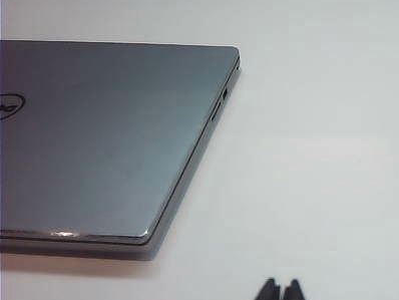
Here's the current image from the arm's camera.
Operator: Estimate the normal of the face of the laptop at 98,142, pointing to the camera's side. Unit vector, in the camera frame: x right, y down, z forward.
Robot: x=-0.16, y=-0.77, z=-0.61
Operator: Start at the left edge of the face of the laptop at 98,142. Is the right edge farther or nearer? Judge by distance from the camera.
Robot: Nearer.
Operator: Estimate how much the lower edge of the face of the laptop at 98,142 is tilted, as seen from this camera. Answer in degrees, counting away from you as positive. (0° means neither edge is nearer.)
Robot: -54
